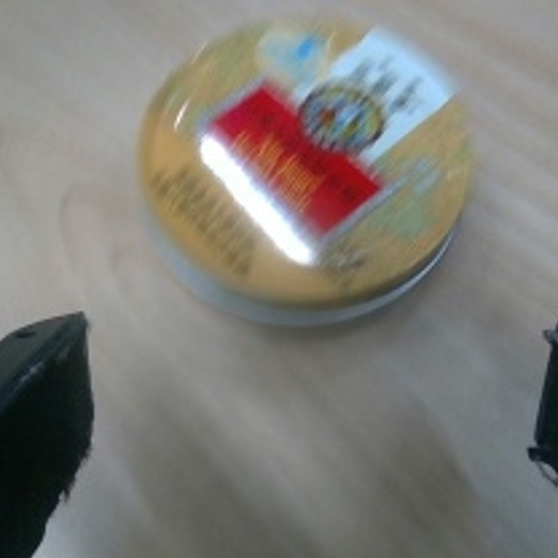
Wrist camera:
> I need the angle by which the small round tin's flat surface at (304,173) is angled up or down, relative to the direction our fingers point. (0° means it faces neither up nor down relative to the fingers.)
Up by 37°
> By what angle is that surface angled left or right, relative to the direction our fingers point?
Left by 2°
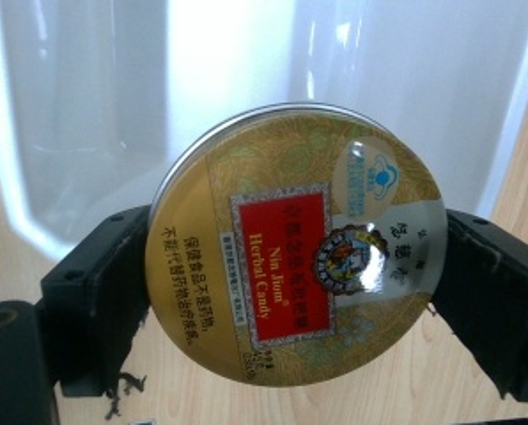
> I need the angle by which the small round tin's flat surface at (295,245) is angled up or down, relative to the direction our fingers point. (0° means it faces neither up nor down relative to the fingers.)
Down by 4°
